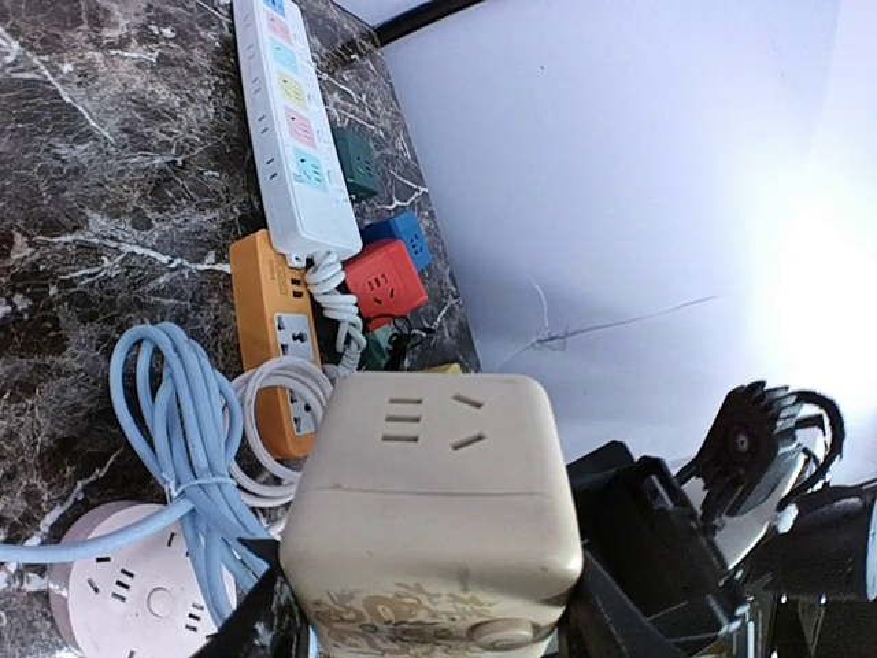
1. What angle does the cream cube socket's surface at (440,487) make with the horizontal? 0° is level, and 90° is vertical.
66 degrees.
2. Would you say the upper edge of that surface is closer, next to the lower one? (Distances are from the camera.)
No.
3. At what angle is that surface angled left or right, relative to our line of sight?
Right by 1 degree.
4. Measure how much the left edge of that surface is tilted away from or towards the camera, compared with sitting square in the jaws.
Towards by 1 degree.
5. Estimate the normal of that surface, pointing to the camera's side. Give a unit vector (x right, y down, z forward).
[0.01, -0.86, -0.50]
